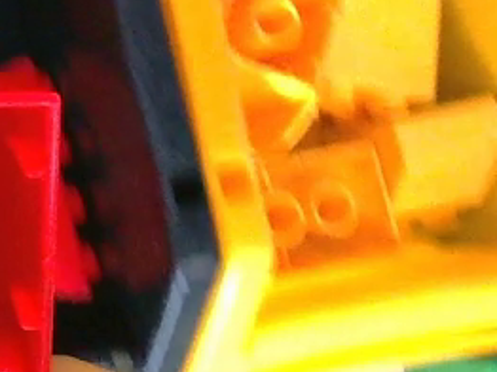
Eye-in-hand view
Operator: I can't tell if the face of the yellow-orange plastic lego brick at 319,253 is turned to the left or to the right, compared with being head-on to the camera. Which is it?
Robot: To the right.
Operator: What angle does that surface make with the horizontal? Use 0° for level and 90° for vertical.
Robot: 1 deg.
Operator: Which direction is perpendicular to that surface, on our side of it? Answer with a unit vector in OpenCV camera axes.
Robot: [0.47, -0.08, -0.88]
